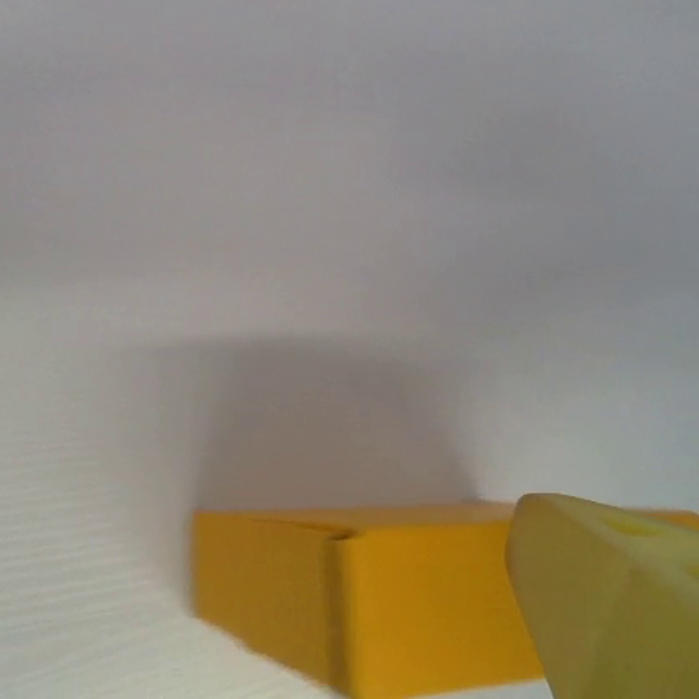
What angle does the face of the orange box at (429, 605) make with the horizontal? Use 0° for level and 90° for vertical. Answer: 2°
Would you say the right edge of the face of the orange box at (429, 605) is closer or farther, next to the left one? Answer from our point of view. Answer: farther
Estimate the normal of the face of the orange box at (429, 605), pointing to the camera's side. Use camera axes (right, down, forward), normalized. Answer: x=0.60, y=-0.13, z=-0.79
